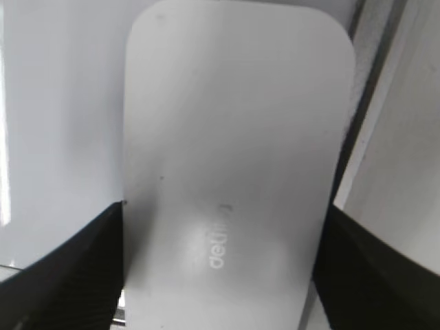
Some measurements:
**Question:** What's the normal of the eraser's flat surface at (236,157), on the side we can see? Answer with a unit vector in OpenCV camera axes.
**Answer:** (-0.01, 0.28, -0.96)

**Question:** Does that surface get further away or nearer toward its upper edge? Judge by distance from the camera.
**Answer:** Nearer.

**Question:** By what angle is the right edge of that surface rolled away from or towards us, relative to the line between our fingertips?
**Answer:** 2° towards.

